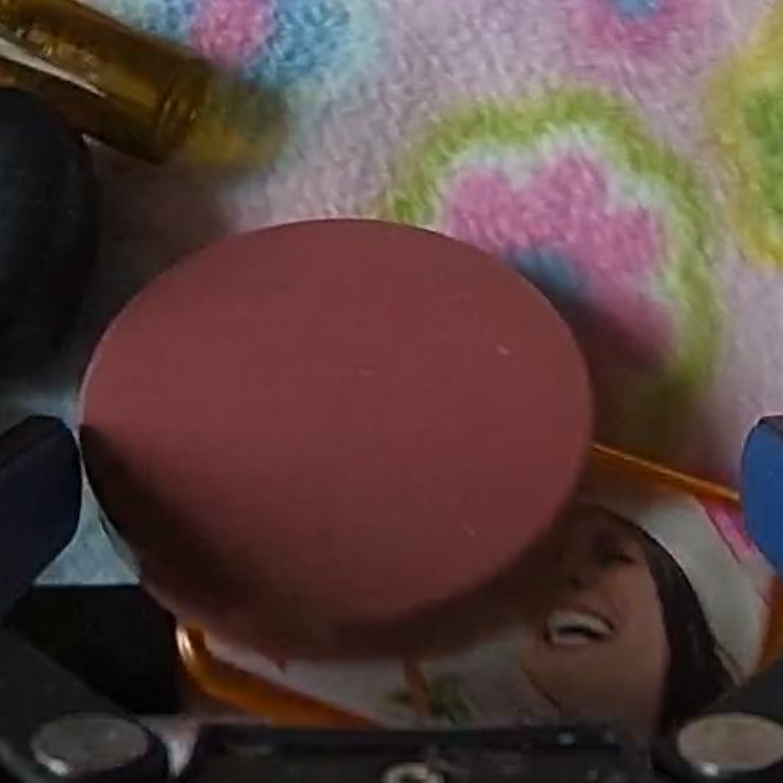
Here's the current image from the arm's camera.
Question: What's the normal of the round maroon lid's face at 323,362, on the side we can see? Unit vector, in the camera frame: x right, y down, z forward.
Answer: (-0.05, -0.43, -0.90)

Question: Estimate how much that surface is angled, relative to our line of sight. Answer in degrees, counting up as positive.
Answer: 27

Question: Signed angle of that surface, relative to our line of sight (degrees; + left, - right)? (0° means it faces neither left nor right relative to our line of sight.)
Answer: 7

